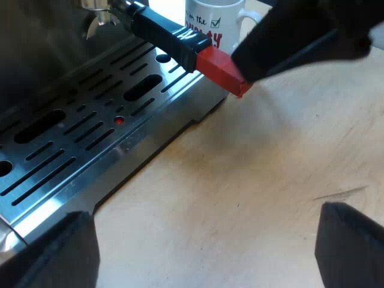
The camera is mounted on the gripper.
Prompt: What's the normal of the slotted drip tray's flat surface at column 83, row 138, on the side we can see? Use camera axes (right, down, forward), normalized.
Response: [0.06, -0.66, -0.75]

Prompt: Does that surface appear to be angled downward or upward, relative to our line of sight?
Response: upward

